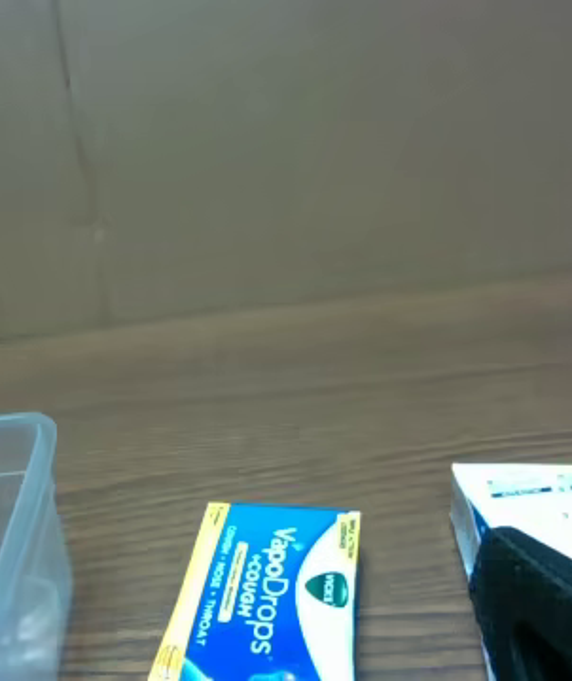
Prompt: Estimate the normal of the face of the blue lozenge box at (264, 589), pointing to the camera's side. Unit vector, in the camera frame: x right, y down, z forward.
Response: (-0.07, -0.89, -0.44)

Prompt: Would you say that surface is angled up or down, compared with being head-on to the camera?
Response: up

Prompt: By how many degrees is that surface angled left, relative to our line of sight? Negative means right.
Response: 5

